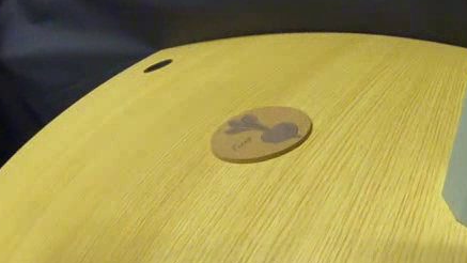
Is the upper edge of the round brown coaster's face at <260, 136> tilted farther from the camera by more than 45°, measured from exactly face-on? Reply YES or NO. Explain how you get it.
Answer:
Normal (right, down, forward): (-0.28, -0.83, -0.49)
Result: YES
